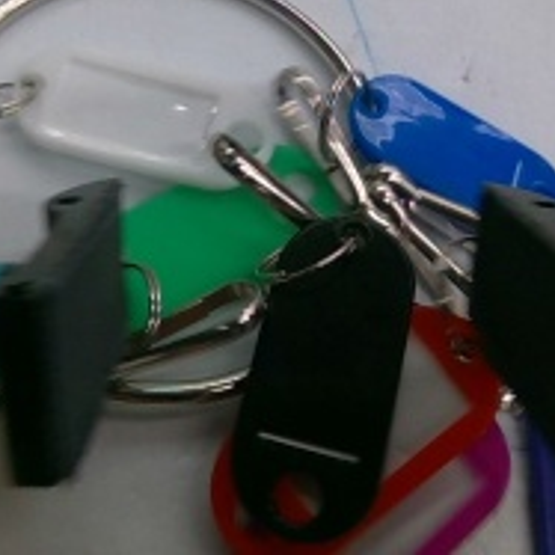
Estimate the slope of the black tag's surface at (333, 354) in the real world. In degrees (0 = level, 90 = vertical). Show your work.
Normal (right, down, forward): x=-0.01, y=-0.12, z=-0.99
Up: x=0.18, y=-0.26, z=-0.95
Result: 14 degrees.
